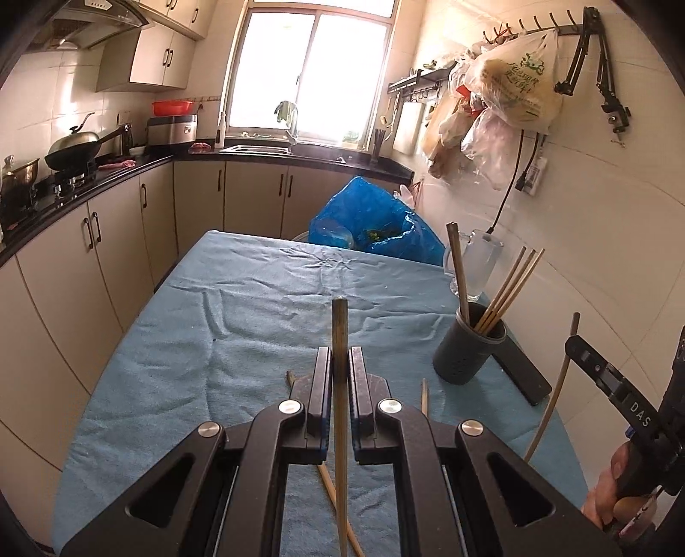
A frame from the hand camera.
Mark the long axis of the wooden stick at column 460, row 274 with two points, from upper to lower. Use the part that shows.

column 450, row 222 and column 466, row 326

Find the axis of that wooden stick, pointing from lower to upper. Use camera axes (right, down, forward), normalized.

[-0.26, -0.95, -0.19]

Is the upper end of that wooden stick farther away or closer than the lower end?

closer

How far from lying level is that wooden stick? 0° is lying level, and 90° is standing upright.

56 deg

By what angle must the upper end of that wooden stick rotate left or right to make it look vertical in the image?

turn it right by 9 deg

